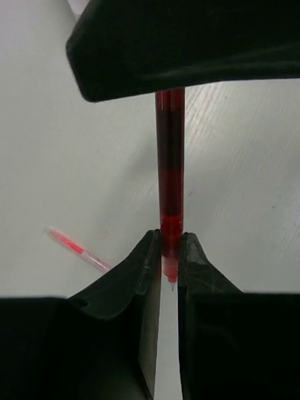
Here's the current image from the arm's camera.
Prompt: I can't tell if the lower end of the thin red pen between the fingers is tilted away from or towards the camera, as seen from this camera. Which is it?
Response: Away.

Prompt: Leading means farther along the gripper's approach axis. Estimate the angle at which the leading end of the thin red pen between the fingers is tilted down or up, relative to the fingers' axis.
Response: Up by 74 deg.

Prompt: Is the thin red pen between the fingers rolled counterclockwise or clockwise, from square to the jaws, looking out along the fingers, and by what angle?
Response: Clockwise by 2 deg.

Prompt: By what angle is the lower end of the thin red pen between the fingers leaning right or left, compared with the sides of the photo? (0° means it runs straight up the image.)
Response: 0 deg.

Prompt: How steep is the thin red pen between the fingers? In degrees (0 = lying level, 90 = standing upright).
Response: 38 deg.

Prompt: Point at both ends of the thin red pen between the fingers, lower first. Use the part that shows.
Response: x=170, y=282 and x=171, y=88

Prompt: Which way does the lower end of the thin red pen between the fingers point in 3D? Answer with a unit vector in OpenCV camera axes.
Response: (0.03, 0.83, 0.56)

